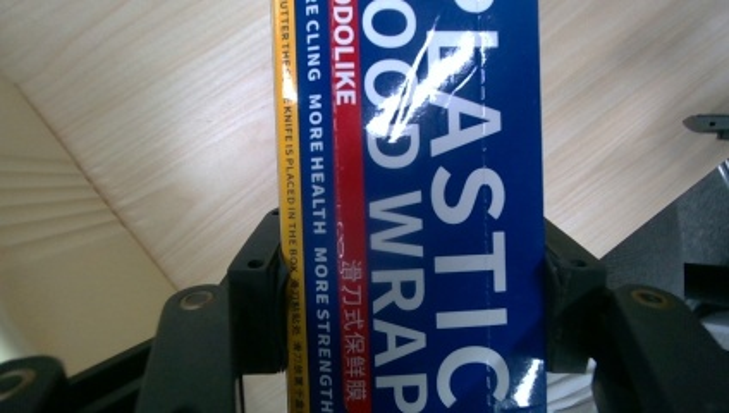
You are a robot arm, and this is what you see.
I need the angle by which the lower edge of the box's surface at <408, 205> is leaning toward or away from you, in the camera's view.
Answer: away by 1°
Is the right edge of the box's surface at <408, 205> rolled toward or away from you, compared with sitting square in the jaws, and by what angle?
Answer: away by 2°
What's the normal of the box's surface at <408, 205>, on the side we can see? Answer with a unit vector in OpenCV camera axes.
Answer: (0.03, 0.02, -1.00)
